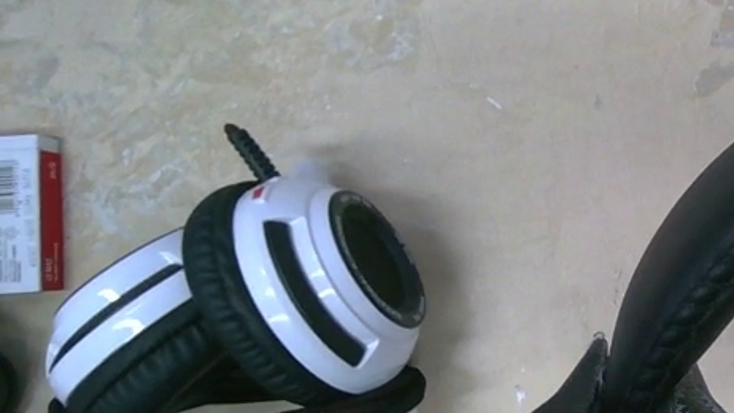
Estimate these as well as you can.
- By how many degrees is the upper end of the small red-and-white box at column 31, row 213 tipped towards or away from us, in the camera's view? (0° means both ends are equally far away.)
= 8 degrees away
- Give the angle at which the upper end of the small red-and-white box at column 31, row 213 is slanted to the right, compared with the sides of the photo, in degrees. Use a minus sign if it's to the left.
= 0
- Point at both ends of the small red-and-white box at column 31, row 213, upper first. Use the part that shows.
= column 30, row 134 and column 31, row 292
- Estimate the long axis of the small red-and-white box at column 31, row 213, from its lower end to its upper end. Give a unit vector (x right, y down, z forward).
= [-0.03, -0.99, 0.14]
